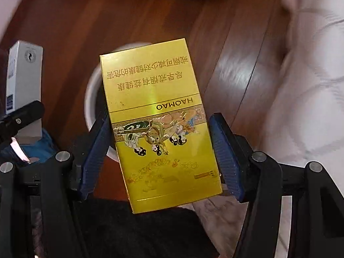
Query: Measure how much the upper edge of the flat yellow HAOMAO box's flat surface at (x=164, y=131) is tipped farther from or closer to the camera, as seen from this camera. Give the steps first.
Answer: Normal (right, down, forward): [0.06, 0.02, -1.00]
Result: closer to the camera by 2 deg
